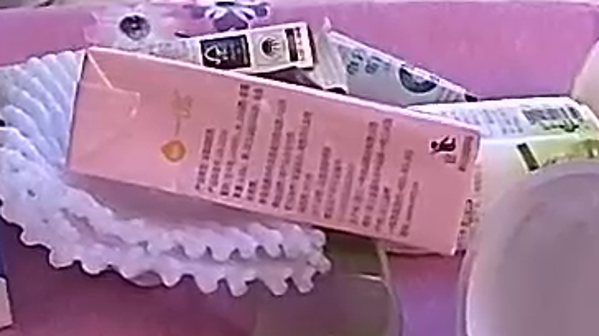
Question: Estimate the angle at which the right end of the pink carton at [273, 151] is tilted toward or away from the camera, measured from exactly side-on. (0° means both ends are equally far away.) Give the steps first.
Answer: Ends: right [470, 199]; left [74, 106]
Axis, left to right (right, down, forward): (0.97, 0.23, 0.00)
Result: toward the camera by 1°

